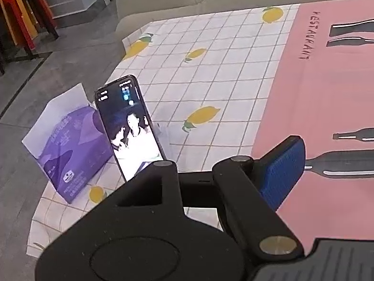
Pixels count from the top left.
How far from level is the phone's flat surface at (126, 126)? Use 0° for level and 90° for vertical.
48 degrees

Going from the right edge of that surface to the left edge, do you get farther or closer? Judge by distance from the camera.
Farther

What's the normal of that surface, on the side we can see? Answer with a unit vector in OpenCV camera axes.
(-0.19, 0.07, -0.98)

